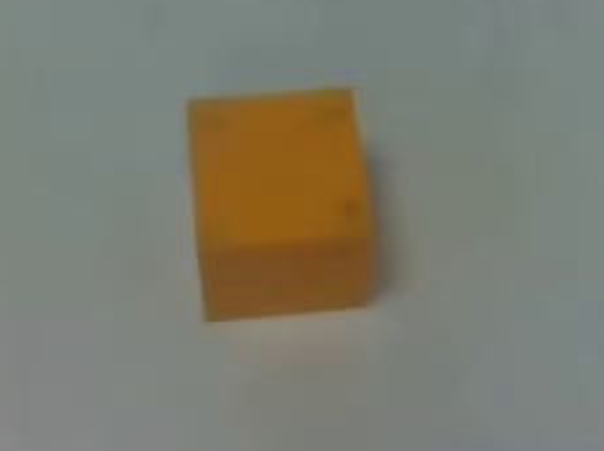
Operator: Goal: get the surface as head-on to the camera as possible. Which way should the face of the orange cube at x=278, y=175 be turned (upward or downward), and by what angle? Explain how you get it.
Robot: Normal (right, down, forward): (0.01, -0.44, -0.90)
Result: turn it 28 deg down
